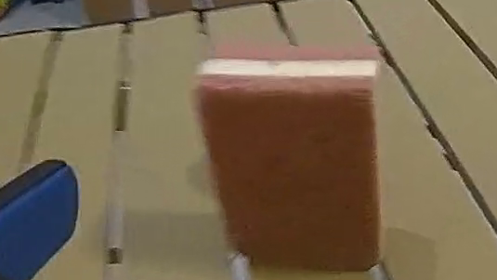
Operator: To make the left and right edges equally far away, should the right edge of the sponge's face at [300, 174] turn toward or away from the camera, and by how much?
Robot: Turn it away from the camera by 13°
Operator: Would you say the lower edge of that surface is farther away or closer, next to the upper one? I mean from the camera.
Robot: Farther away
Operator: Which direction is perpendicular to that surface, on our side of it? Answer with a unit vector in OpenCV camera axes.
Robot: x=-0.23, y=0.59, z=-0.78
